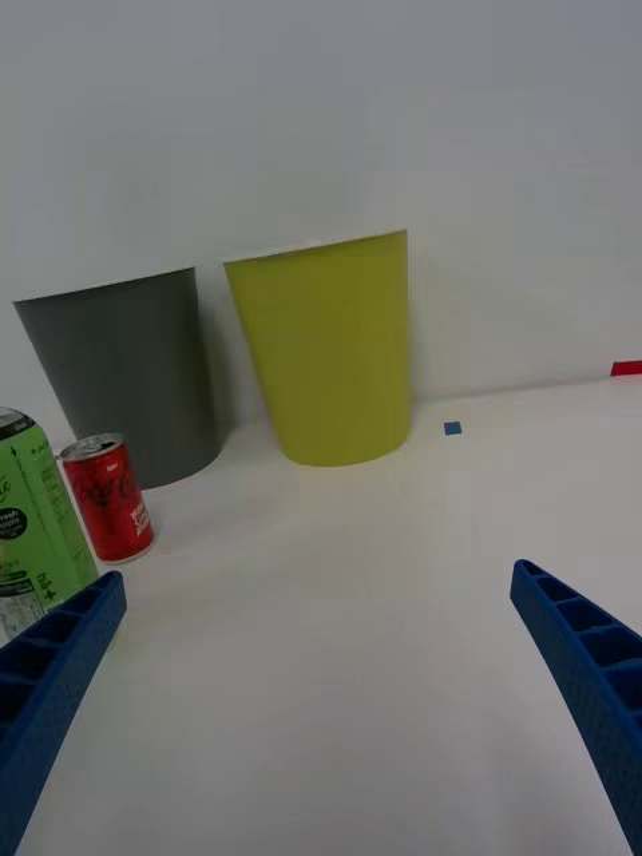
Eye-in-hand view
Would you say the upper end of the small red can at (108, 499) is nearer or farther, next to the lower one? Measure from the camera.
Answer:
Nearer.
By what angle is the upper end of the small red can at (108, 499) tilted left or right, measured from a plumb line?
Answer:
2 degrees right.
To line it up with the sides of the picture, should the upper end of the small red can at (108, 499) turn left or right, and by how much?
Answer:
Turn it 18 degrees right.
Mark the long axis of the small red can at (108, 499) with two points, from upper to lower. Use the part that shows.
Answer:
(89, 438) and (127, 560)
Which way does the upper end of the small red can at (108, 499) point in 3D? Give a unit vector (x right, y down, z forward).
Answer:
[-0.13, -0.93, -0.35]
